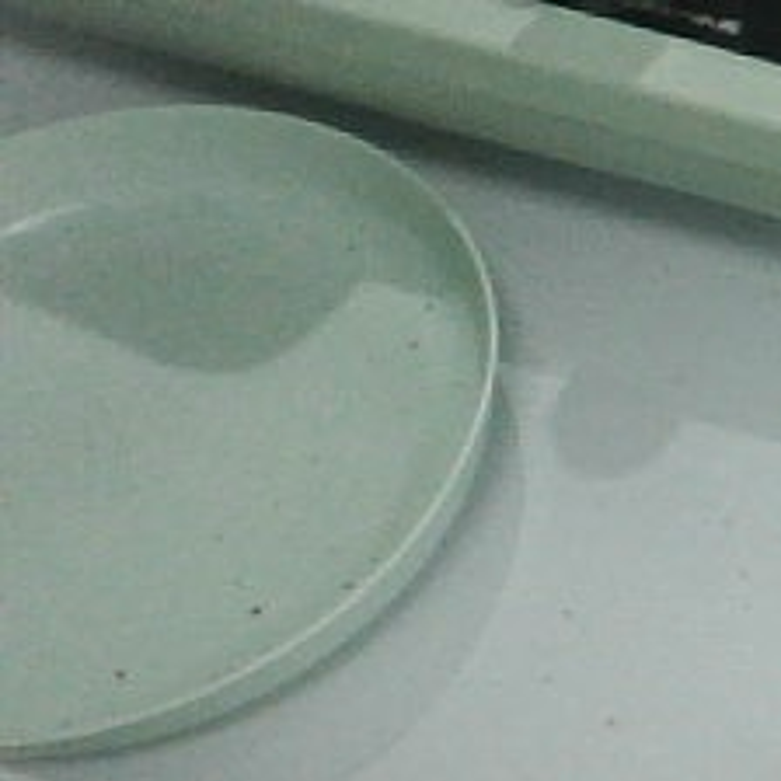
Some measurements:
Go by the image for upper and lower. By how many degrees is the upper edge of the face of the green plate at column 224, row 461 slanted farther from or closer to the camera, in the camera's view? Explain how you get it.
Normal (right, down, forward): [-0.33, -0.63, -0.70]
Result: Farther by 40 degrees

